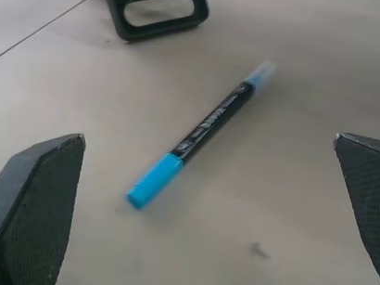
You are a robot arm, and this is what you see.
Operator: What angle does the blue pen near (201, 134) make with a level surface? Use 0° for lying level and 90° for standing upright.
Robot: 0°
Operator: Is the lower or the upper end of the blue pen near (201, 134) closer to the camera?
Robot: lower
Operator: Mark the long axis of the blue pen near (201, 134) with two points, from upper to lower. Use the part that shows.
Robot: (272, 63) and (131, 204)
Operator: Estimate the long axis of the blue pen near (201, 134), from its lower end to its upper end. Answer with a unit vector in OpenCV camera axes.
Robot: (0.57, -0.56, 0.60)
